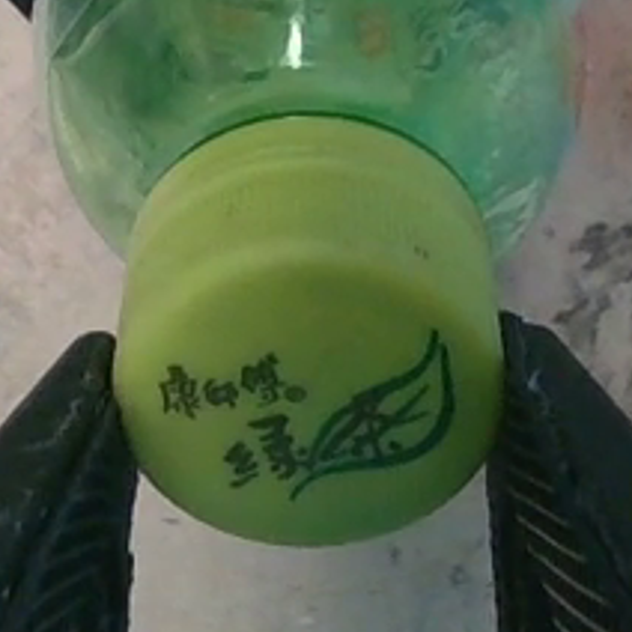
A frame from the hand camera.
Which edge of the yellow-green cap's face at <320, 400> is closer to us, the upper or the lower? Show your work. Normal (right, down, forward): x=0.04, y=0.59, z=-0.80
Result: Upper
